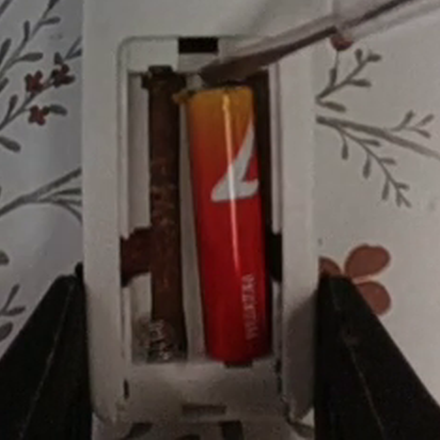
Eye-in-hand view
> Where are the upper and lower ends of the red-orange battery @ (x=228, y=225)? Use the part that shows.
(x=219, y=87) and (x=236, y=362)
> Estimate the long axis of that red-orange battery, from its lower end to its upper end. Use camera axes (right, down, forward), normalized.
x=-0.06, y=-0.98, z=-0.20
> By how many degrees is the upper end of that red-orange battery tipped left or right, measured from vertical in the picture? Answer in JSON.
{"direction": "left", "degrees": 4}
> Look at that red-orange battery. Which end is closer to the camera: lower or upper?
The upper end.
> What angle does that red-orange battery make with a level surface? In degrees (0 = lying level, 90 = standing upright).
6 deg.
